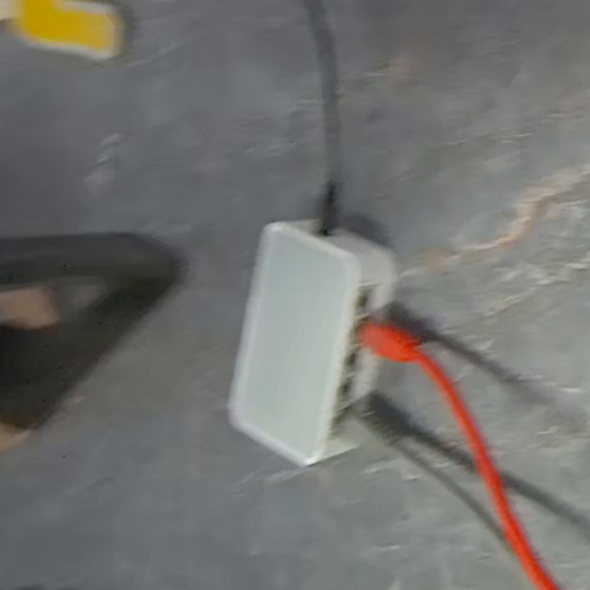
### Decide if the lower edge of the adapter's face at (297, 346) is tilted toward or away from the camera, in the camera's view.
away

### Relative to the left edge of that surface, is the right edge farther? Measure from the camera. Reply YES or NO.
NO

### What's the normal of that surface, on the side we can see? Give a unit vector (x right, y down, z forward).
[-0.82, 0.10, -0.57]

